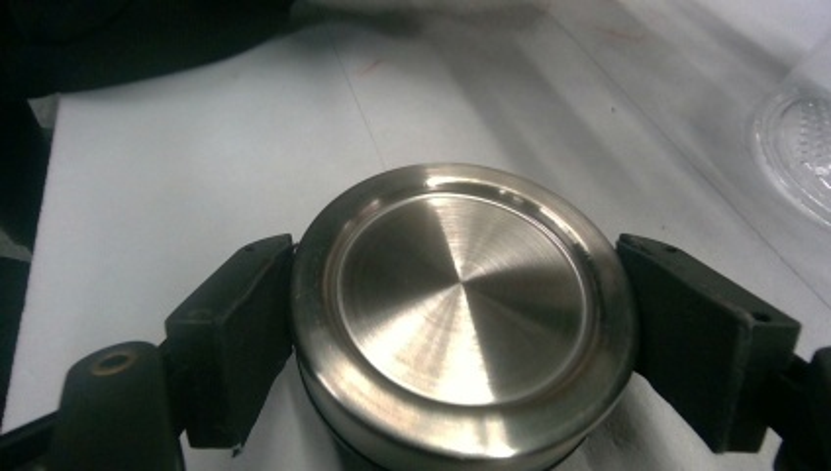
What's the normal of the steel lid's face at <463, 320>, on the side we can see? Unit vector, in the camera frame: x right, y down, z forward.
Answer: x=0.03, y=-0.61, z=-0.79
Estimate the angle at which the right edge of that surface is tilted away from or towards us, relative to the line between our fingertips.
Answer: 1 deg away from us
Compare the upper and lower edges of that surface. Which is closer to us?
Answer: The lower edge
